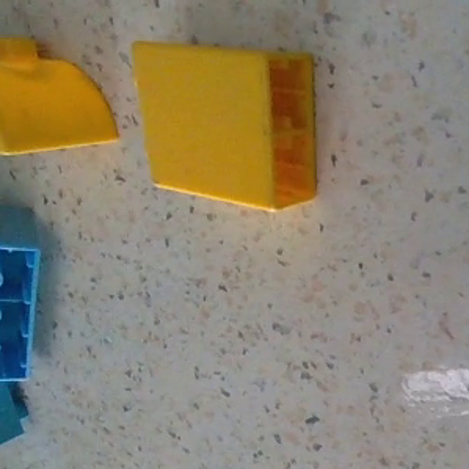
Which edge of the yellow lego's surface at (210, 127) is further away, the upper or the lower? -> lower
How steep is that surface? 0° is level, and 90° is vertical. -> 1°
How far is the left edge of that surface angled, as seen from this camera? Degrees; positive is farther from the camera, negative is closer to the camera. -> 46
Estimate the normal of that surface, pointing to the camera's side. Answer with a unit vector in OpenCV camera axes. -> (-0.69, 0.24, -0.68)
